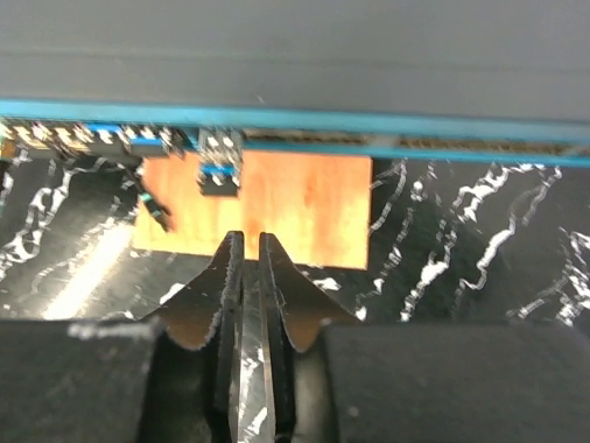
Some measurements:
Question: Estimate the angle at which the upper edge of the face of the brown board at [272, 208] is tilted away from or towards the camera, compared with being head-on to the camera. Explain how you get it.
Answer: Normal (right, down, forward): [0.07, -0.07, -1.00]
Result: Away by 5 deg.

